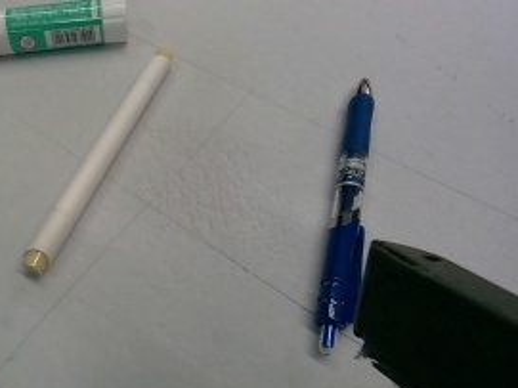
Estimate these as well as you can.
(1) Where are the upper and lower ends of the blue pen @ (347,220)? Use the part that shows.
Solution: (363,79) and (332,354)
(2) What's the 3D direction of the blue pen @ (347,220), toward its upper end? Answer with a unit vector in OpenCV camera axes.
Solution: [0.16, -0.82, 0.55]
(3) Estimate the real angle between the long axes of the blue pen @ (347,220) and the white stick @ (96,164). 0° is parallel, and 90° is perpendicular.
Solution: 9 deg.
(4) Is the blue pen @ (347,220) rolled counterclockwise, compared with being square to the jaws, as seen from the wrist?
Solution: No.
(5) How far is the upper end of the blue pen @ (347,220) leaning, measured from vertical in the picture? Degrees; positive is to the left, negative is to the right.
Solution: -6
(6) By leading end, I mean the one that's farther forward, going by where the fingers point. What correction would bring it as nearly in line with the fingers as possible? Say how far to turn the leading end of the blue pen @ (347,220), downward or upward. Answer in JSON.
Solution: {"turn": "down", "degrees": 48}
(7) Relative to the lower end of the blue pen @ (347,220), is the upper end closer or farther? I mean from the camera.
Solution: Farther.
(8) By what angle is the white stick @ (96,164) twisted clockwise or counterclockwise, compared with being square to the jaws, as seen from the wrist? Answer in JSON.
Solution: {"direction": "CW", "degrees": 35}
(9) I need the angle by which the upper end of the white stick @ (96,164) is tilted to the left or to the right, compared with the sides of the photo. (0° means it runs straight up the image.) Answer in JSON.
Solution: {"direction": "right", "degrees": 32}
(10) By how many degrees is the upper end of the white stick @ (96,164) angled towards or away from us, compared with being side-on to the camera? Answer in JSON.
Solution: {"direction": "away", "degrees": 32}
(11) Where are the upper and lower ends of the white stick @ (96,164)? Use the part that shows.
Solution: (168,51) and (29,270)
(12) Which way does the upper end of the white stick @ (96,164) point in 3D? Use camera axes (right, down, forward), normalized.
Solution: [0.29, -0.76, 0.58]
